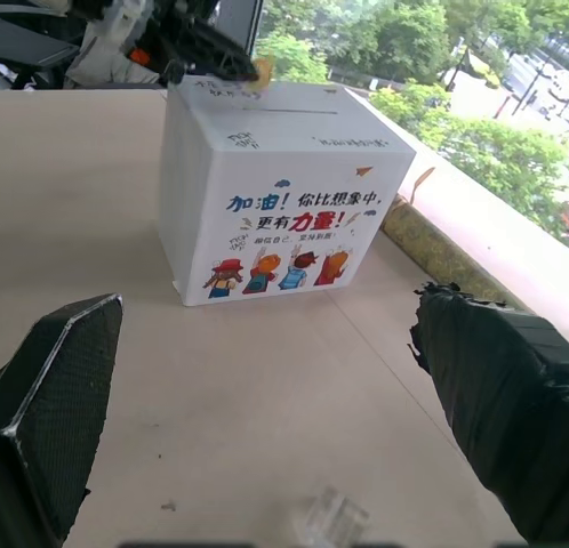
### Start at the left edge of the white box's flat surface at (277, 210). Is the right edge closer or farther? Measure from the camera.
Farther

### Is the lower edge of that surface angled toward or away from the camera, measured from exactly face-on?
Away from the camera

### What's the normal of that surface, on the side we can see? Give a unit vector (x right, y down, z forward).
x=0.38, y=0.60, z=-0.70

